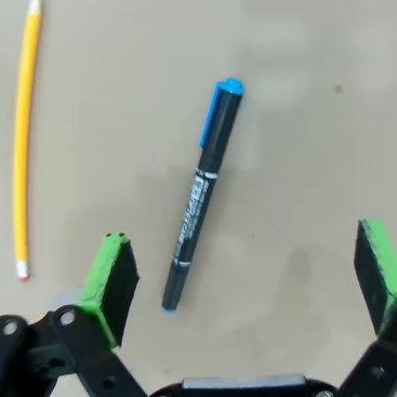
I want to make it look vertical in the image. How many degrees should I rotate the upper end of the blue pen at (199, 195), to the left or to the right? turn it 16 degrees left
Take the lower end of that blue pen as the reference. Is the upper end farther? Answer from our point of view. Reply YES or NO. NO
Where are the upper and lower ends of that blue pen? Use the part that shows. (233, 79) and (168, 311)
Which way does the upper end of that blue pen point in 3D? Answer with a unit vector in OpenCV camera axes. [0.25, -0.89, -0.37]
